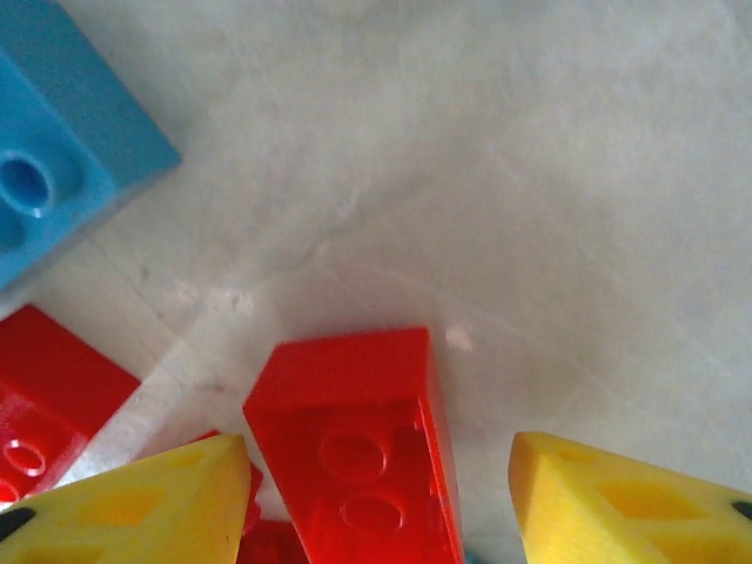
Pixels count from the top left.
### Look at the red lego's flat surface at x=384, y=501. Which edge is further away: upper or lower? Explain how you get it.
Normal (right, down, forward): [-0.09, 0.40, -0.91]
Result: lower

